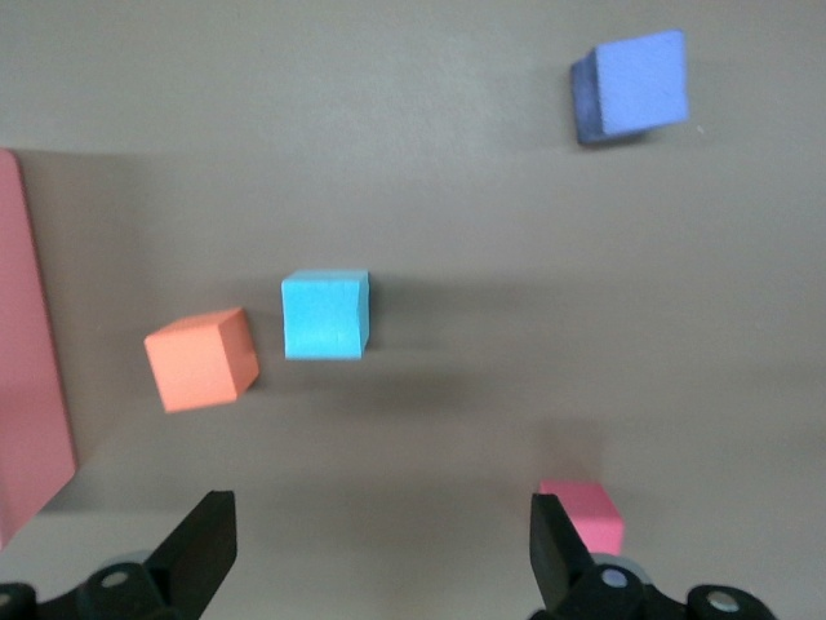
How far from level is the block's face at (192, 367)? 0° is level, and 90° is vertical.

3 deg.

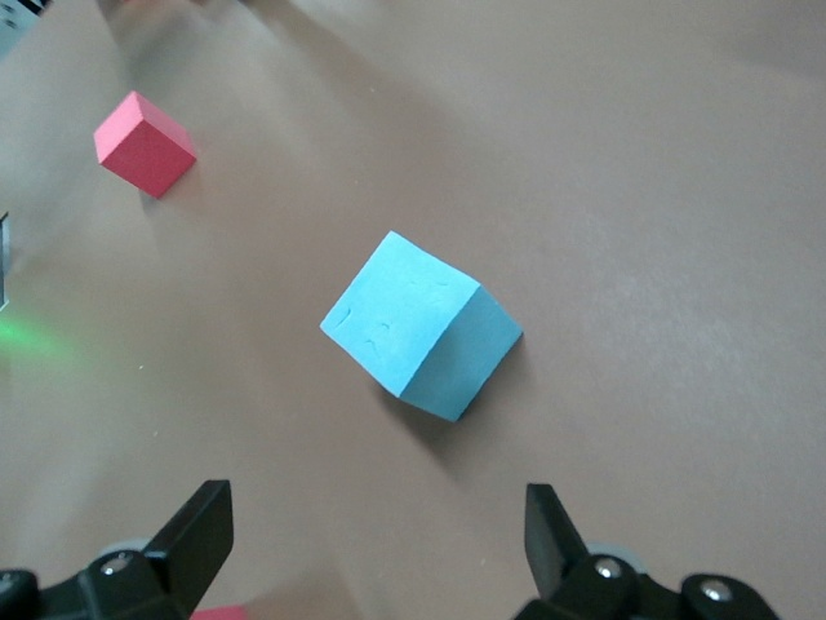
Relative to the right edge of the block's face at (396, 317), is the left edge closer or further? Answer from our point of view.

Further.

